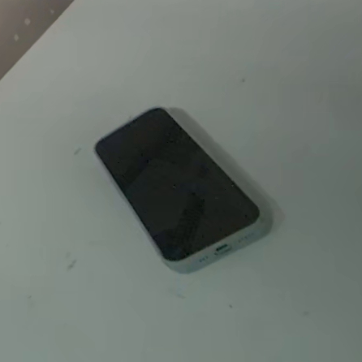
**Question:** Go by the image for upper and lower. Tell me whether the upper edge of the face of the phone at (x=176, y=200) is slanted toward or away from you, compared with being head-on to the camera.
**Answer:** Away from me

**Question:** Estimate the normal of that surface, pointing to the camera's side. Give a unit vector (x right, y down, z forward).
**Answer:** [-0.44, -0.63, -0.65]

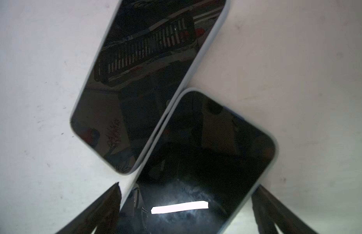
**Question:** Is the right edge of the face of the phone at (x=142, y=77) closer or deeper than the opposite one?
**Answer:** Closer

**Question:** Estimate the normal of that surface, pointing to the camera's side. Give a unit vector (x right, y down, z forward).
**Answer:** [-0.24, 0.09, -0.97]

